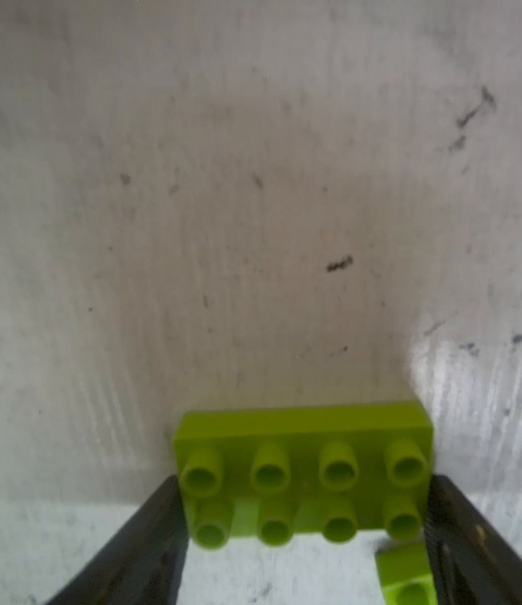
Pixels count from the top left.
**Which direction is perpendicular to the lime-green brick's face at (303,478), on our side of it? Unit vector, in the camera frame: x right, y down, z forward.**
(-0.11, 0.25, -0.96)

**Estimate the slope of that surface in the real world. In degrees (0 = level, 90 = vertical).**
5°

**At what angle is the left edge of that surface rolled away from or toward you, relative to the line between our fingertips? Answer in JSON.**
{"direction": "toward", "degrees": 1}

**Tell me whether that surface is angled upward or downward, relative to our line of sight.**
down

